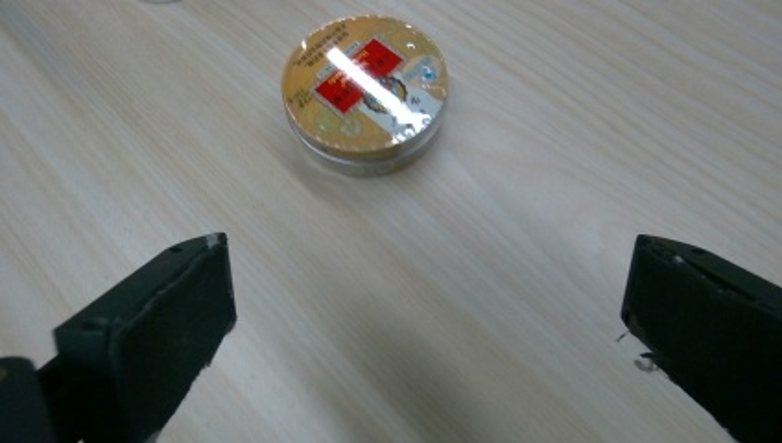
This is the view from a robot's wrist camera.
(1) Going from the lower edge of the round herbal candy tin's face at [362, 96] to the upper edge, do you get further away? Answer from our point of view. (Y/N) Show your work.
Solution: Normal (right, down, forward): x=-0.02, y=-0.30, z=-0.95
Result: Y
